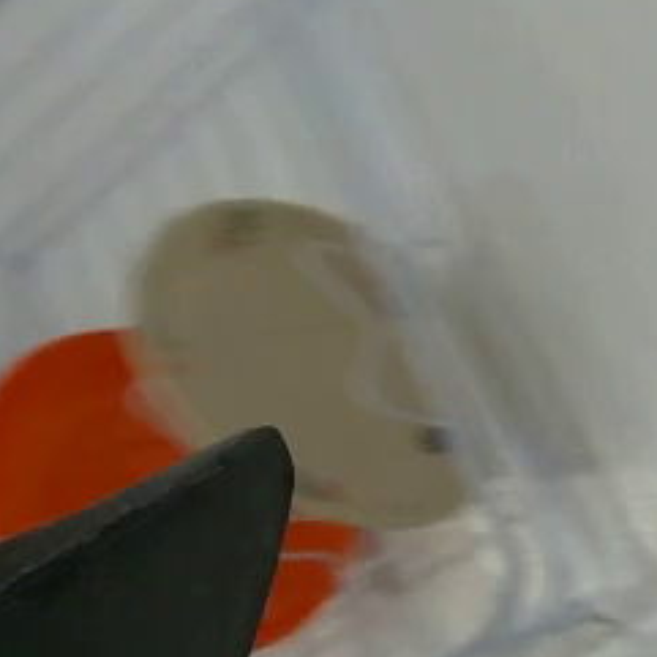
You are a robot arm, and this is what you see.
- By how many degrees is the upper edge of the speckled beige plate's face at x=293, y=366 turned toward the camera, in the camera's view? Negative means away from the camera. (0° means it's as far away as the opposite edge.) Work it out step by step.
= Normal (right, down, forward): (0.38, -0.52, -0.76)
Result: -32
